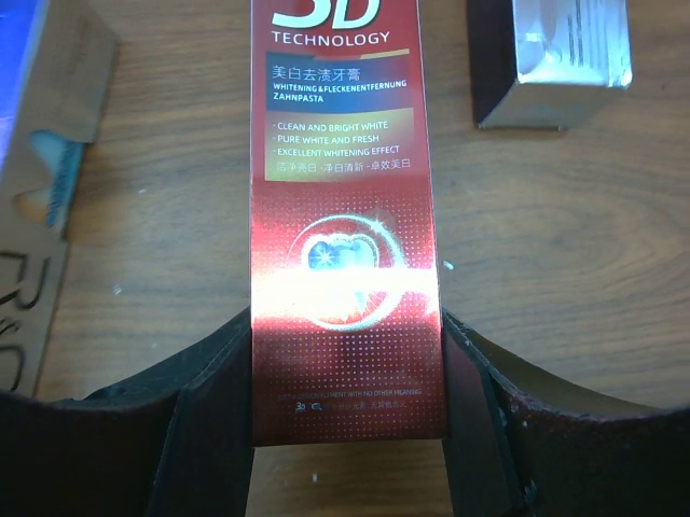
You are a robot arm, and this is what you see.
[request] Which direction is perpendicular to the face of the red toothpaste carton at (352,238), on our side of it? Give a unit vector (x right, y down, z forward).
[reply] [0.01, -0.18, -0.98]
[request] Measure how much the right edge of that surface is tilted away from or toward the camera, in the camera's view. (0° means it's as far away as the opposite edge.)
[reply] 1° away from the camera
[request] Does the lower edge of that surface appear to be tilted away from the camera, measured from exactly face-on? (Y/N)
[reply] N
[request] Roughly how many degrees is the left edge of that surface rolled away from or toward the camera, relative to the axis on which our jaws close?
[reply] 2° toward the camera
